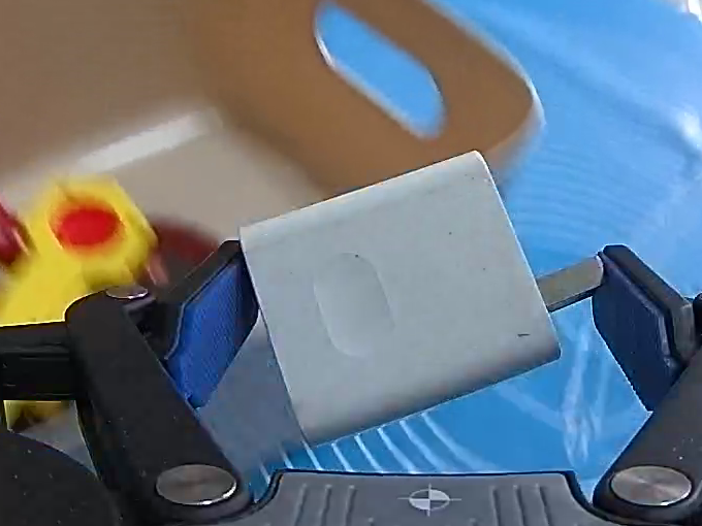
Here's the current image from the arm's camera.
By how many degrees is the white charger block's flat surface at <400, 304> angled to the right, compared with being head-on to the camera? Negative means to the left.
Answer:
-4
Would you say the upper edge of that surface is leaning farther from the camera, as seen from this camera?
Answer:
Yes
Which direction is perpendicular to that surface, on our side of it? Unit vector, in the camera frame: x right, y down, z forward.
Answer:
(-0.12, -0.28, -0.95)
